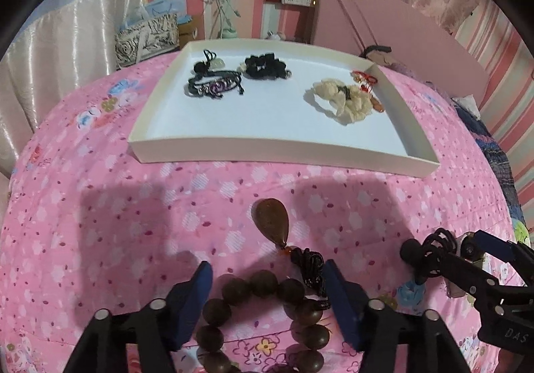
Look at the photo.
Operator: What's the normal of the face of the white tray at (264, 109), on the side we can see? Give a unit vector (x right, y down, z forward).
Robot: (0.10, -0.48, -0.87)
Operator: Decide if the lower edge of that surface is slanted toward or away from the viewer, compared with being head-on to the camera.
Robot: toward
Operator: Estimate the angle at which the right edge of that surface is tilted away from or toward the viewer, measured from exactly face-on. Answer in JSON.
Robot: {"direction": "away", "degrees": 8}
